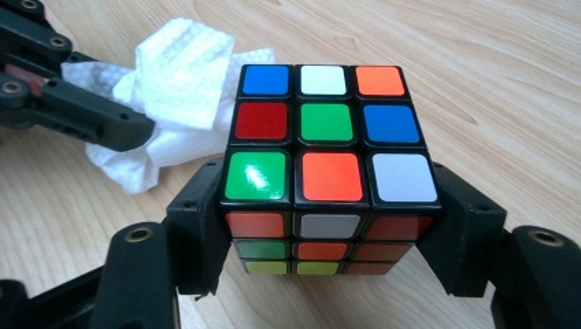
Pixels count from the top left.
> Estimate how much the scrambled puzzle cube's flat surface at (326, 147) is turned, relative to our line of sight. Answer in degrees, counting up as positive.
36
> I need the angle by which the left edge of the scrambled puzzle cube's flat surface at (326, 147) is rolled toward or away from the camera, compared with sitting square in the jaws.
1 deg away from the camera
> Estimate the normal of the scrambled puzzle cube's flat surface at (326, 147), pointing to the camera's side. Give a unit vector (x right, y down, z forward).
x=0.00, y=-0.54, z=-0.84
